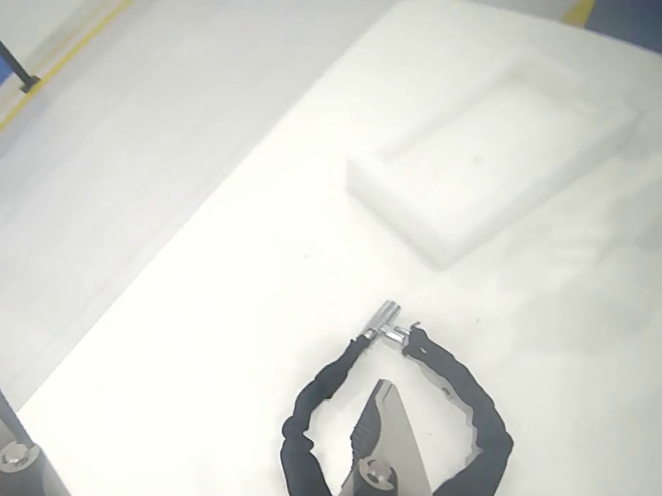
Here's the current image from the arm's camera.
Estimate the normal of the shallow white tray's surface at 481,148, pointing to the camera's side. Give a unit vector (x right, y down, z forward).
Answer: (-0.08, -0.56, -0.82)
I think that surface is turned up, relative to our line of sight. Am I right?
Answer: Yes
